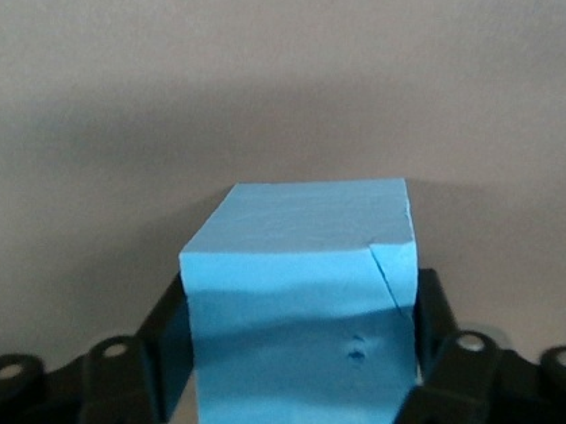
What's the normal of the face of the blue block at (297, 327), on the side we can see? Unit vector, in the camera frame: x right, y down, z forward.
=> [-0.13, 0.37, -0.92]
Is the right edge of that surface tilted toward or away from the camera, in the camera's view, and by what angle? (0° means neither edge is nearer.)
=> Toward by 7°.
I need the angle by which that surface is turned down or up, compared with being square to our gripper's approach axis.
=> Down by 3°.
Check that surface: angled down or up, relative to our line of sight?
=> Down.
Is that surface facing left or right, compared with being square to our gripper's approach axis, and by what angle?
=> Left by 2°.
